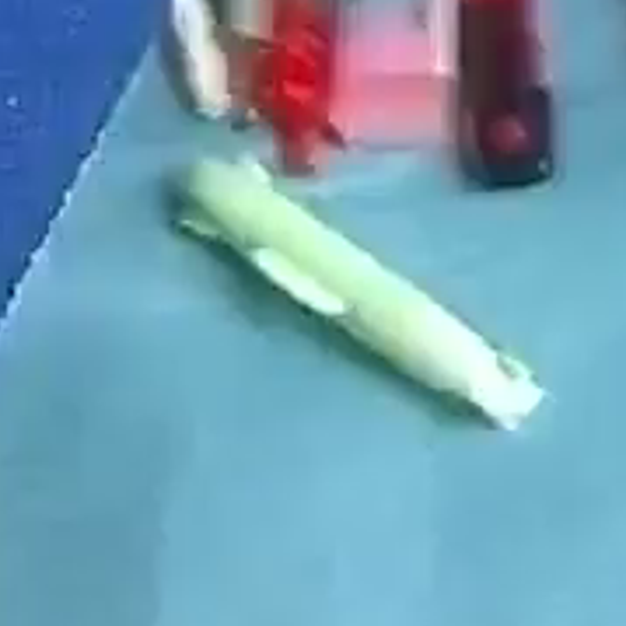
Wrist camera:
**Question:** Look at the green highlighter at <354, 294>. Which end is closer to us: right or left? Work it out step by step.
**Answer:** Ends: right <533, 411>; left <181, 168>
Axis, left to right (right, down, forward): [0.72, 0.52, -0.45]
Result: The right end

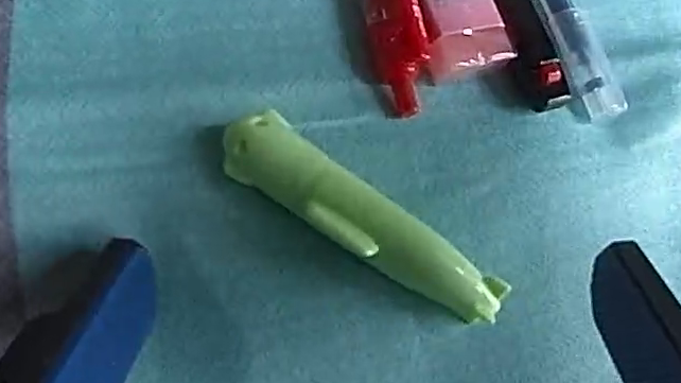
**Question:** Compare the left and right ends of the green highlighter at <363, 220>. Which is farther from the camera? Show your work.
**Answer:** Ends: left <229, 124>; right <500, 310>
Axis, right to left (right, down, forward): [-0.81, -0.57, -0.13]
Result: The right end

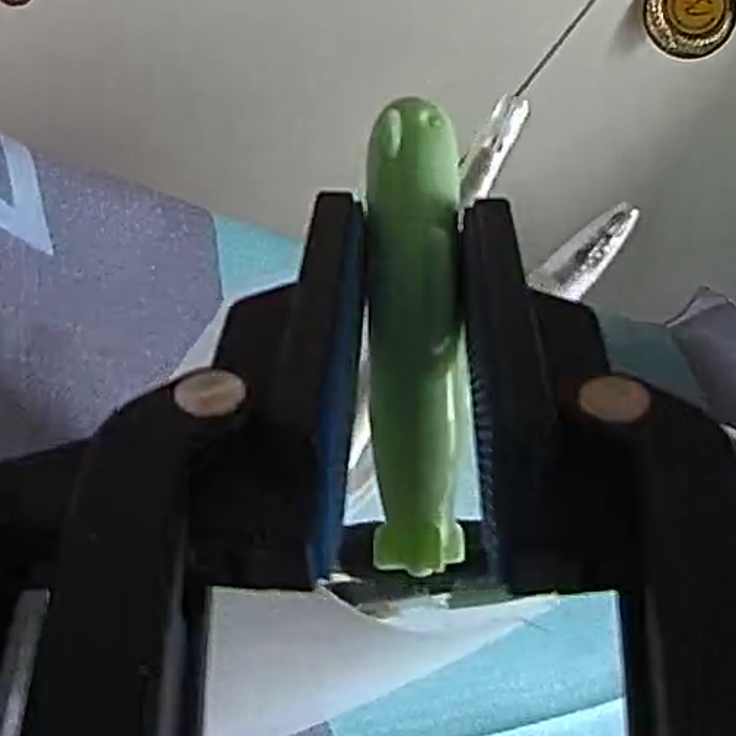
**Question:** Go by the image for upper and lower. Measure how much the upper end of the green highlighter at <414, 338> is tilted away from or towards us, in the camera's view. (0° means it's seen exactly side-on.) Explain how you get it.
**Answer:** Ends: upper <413, 98>; lower <417, 576>
Axis, lower to upper (right, down, forward): [0.00, -1.00, -0.08]
Result: Towards us by 3°

